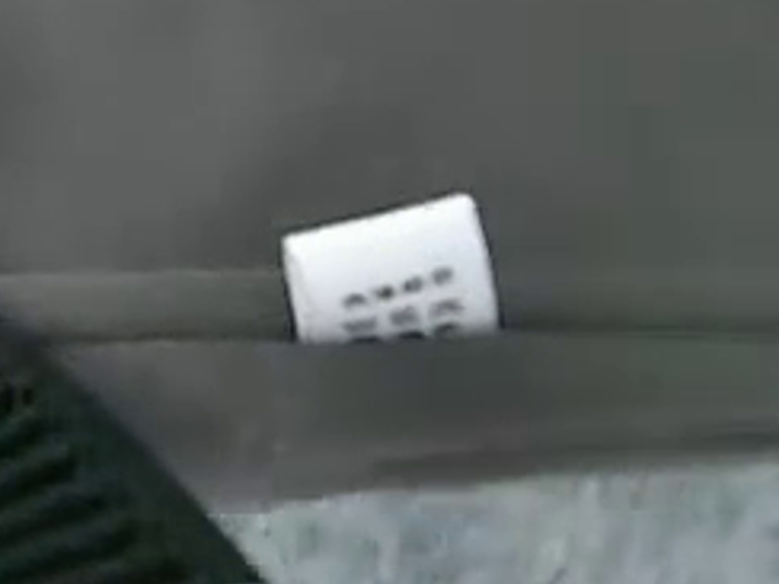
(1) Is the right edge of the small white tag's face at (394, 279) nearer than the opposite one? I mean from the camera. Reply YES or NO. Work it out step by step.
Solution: Normal (right, down, forward): (0.36, 0.26, -0.89)
Result: NO
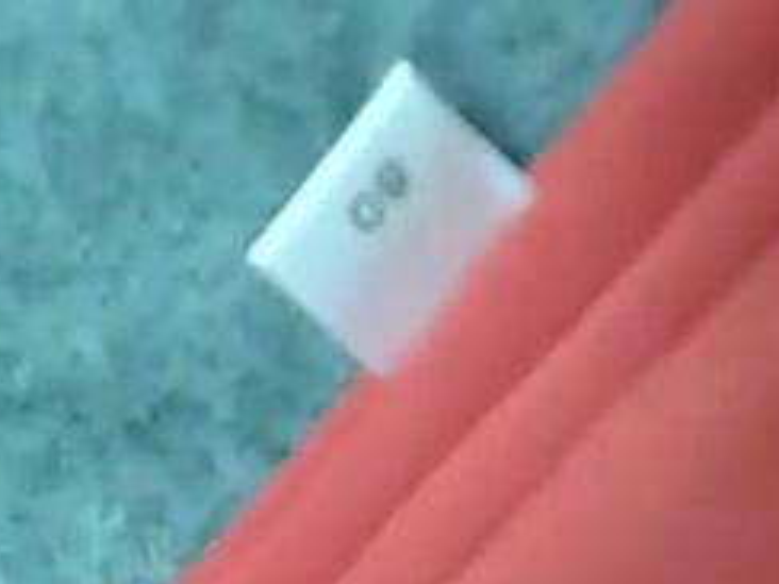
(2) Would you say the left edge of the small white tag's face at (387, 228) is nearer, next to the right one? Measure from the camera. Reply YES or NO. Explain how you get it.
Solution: Normal (right, down, forward): (0.23, 0.21, -0.95)
Result: YES
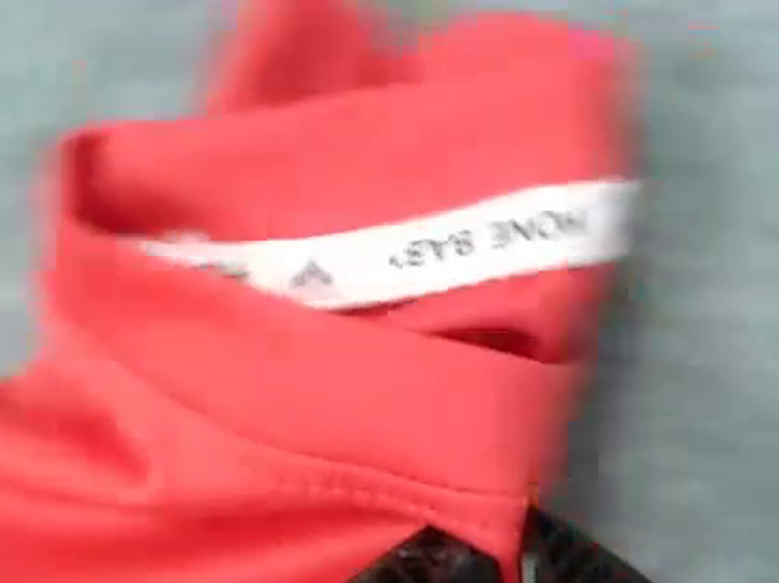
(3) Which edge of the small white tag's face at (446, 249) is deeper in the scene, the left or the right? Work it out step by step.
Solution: Normal (right, down, forward): (-0.26, 0.07, -0.96)
Result: left
